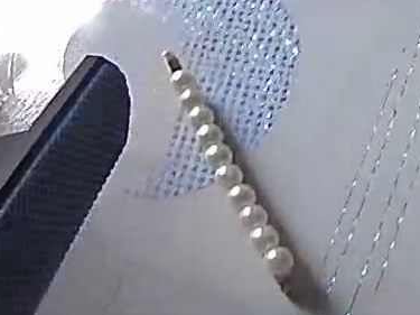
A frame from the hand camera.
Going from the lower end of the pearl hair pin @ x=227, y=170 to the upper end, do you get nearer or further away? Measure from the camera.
Further away
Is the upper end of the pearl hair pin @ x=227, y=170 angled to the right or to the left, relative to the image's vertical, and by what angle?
28° left
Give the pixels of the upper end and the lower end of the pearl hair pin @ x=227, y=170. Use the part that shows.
x=168, y=50 and x=292, y=287
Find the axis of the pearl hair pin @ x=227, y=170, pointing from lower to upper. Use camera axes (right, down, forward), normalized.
x=-0.36, y=-0.76, z=0.54
